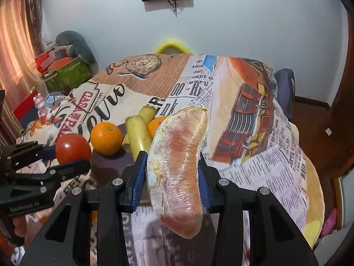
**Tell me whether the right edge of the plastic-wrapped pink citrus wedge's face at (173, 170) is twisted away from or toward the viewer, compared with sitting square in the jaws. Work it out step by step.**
Normal (right, down, forward): [-0.13, -0.37, -0.92]
Line between the fingertips: [1.00, 0.00, 0.06]
Result: toward the viewer

